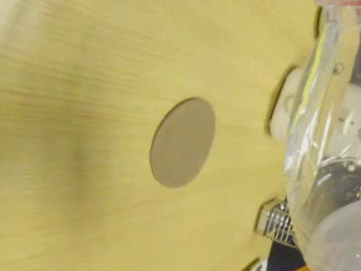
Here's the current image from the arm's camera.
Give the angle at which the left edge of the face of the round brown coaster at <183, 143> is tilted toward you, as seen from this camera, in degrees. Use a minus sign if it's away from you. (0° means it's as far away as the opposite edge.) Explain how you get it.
Normal (right, down, forward): [0.72, 0.23, -0.66]
Result: 48
